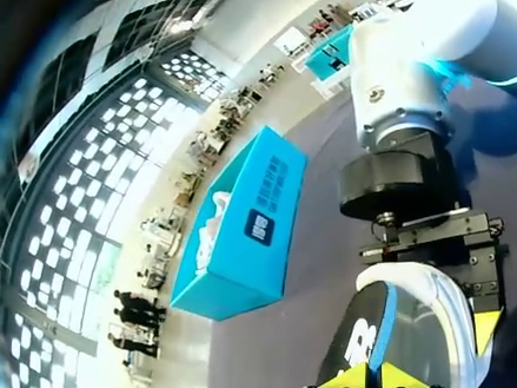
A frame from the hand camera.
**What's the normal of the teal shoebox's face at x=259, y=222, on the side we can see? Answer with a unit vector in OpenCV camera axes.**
(0.53, -0.46, -0.71)

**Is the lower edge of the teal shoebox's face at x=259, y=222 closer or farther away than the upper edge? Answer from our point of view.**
closer

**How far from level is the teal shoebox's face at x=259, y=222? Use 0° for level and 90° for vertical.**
89 deg

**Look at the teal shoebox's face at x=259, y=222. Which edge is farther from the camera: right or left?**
the right edge

